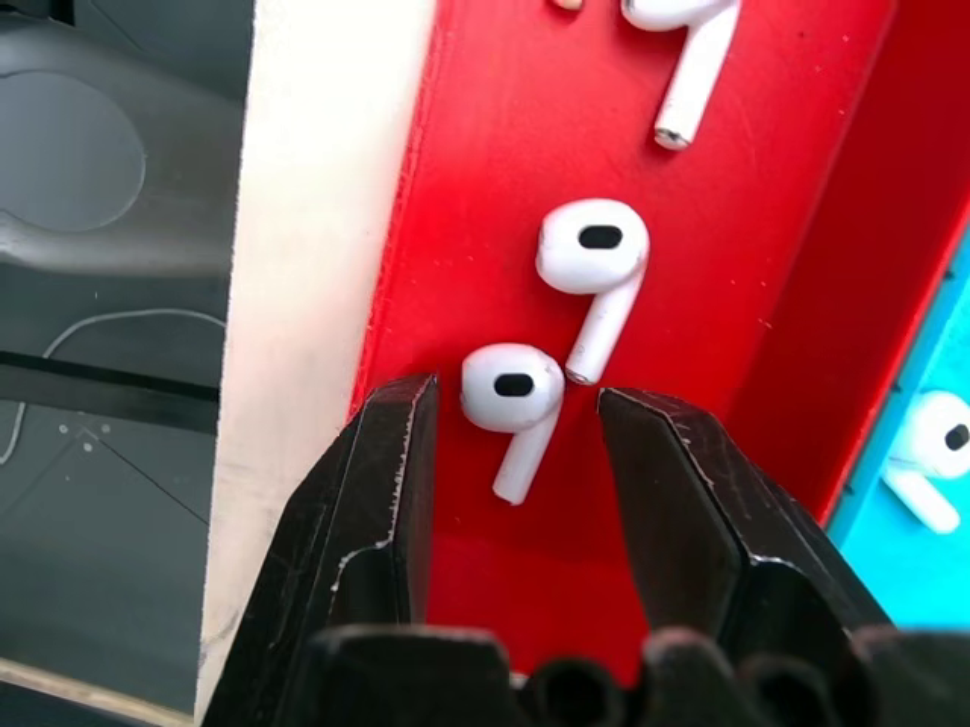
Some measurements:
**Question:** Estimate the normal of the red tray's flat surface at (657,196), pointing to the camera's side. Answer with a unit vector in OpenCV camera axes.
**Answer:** [0.07, 0.25, -0.96]

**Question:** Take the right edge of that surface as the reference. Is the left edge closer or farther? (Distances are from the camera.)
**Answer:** closer

